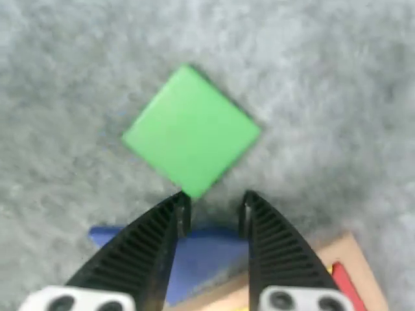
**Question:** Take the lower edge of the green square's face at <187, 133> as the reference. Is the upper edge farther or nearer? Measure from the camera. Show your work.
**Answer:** Normal (right, down, forward): [0.03, 0.33, -0.94]
Result: Nearer.

